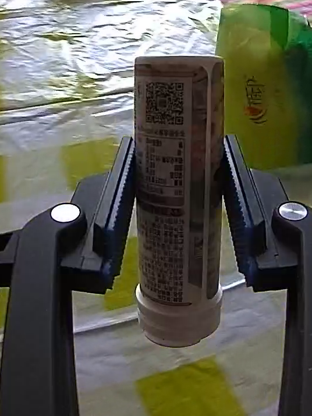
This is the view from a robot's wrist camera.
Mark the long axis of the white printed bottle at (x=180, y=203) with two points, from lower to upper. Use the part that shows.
(x=182, y=346) and (x=177, y=56)

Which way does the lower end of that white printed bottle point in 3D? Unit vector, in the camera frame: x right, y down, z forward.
x=0.02, y=0.96, z=0.26

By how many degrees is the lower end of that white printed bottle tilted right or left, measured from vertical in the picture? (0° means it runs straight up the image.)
right by 1°

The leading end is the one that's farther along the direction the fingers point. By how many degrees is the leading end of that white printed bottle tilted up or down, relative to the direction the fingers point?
up by 65°

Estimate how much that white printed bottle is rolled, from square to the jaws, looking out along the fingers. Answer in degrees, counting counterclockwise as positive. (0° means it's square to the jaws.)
1

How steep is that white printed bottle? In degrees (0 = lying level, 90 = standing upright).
47°

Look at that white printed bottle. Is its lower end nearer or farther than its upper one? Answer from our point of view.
farther

